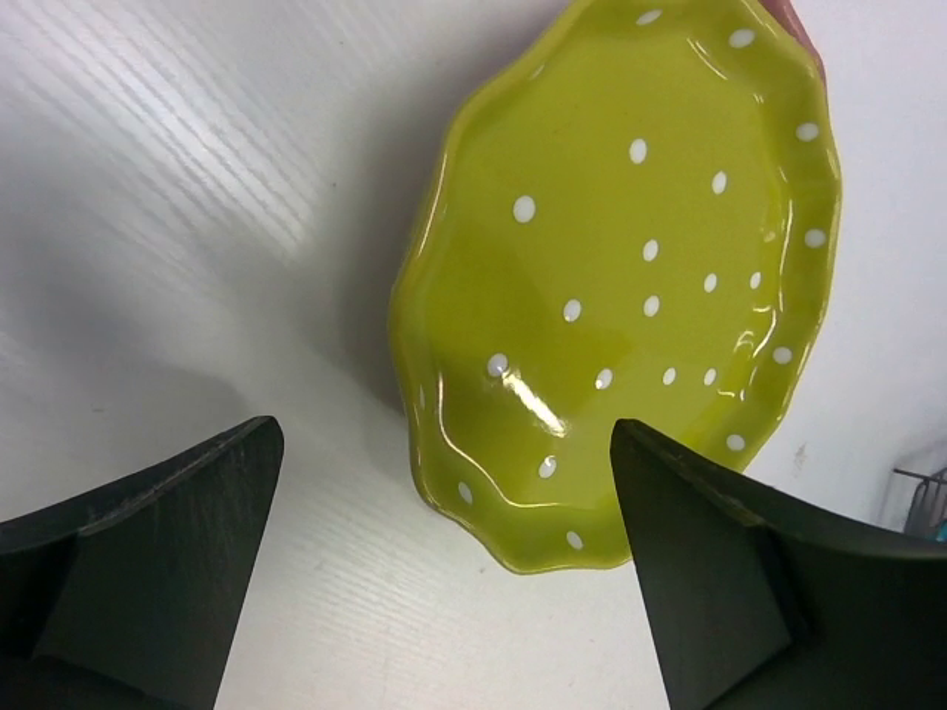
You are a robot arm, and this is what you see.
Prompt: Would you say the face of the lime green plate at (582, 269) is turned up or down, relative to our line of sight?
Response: down

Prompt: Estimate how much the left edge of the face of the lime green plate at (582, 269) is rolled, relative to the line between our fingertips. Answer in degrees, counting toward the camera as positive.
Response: 32

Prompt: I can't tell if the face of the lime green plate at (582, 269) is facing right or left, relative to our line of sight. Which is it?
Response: right

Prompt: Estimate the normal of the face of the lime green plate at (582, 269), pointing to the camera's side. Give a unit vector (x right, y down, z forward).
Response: [0.53, 0.24, -0.81]

